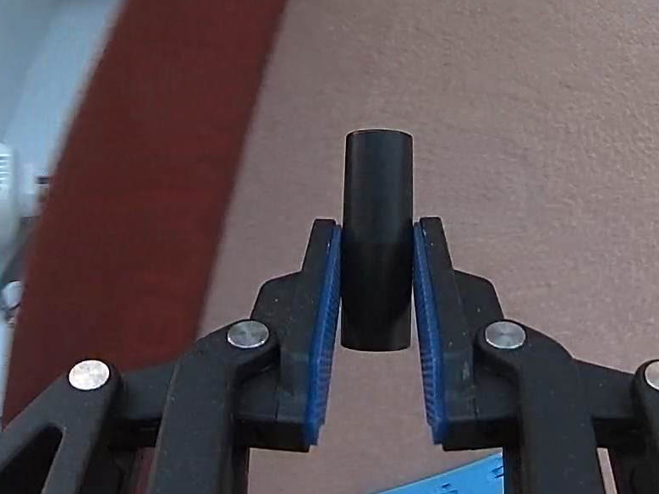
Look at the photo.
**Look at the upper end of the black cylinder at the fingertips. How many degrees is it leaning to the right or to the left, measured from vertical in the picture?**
0°

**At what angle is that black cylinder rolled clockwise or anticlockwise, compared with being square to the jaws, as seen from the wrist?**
0°

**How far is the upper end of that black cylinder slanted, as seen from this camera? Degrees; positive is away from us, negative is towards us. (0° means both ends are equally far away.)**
-4

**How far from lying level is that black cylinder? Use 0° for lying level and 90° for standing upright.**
15°

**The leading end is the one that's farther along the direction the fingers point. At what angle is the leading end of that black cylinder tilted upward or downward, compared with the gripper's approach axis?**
63° upward

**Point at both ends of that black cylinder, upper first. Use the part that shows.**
[377, 130] and [377, 351]

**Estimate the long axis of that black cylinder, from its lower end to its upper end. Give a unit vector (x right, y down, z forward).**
x=0.00, y=-1.00, z=-0.07

